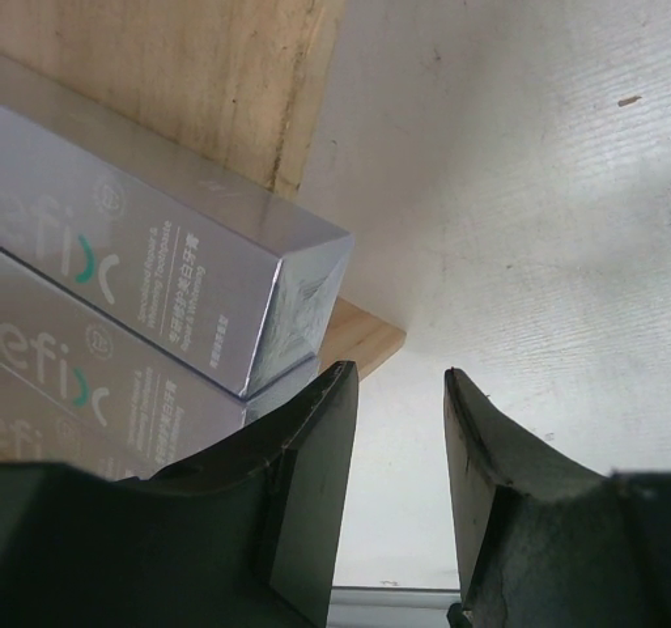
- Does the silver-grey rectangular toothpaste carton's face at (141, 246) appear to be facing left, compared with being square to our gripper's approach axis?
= Yes
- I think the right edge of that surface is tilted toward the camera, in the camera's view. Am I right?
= Yes
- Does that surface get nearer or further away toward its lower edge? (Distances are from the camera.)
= Further away
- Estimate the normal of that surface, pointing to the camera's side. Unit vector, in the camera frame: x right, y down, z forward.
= x=-0.49, y=0.28, z=-0.82
